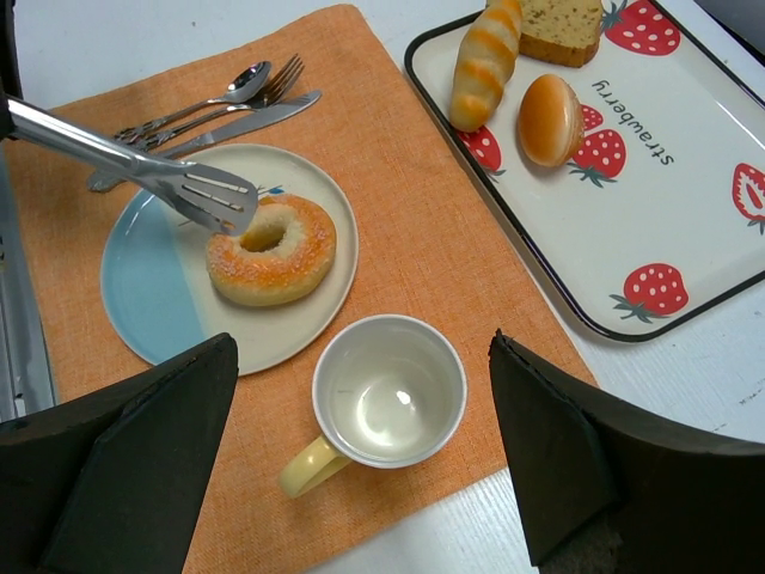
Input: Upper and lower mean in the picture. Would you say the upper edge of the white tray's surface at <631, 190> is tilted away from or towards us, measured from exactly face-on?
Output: away from us
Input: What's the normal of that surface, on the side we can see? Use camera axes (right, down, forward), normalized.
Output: (-0.04, -0.39, -0.92)
